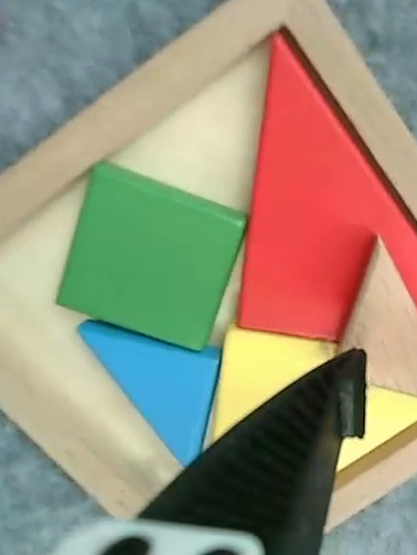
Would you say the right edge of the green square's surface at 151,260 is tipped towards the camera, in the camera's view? Yes
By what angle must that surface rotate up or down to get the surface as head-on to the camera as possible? Turn it up by 16 degrees
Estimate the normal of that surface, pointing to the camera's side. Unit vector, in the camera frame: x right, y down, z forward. x=-0.21, y=0.29, z=-0.93
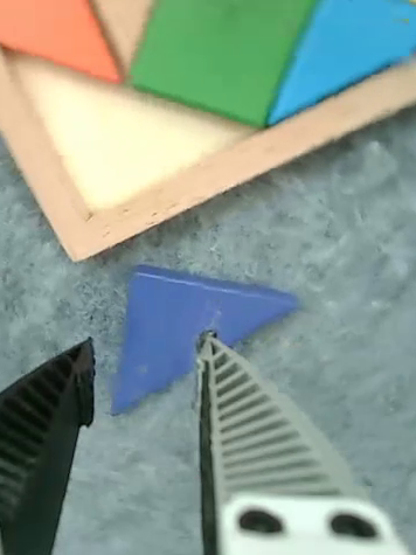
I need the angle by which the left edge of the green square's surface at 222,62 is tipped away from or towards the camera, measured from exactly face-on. Towards the camera by 3 degrees
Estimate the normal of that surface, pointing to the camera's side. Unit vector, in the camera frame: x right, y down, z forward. x=0.03, y=0.28, z=-0.96
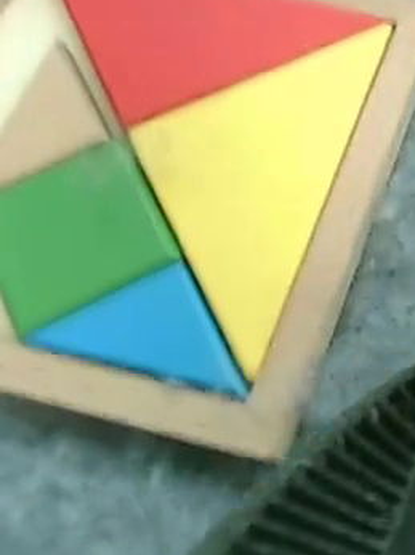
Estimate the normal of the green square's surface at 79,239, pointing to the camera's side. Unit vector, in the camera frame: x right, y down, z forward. x=-0.32, y=-0.31, z=-0.90
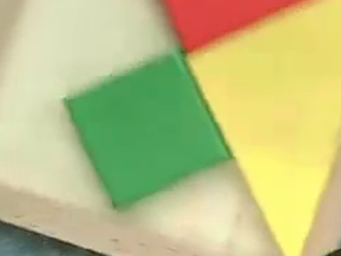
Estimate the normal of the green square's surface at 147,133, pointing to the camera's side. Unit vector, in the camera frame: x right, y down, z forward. x=-0.29, y=-0.07, z=-0.95
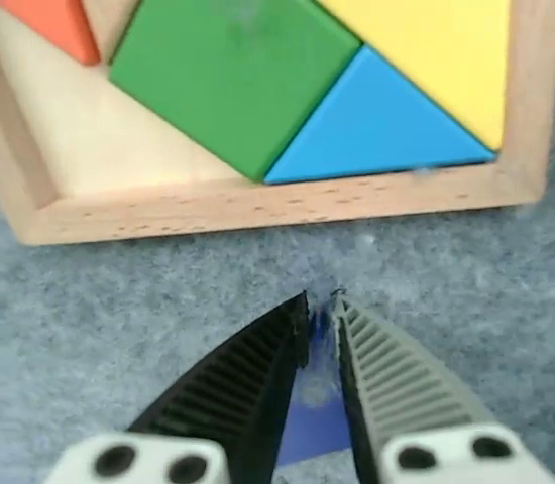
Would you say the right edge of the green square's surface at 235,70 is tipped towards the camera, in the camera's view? Yes
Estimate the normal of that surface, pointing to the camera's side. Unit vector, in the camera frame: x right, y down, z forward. x=-0.16, y=0.48, z=-0.86
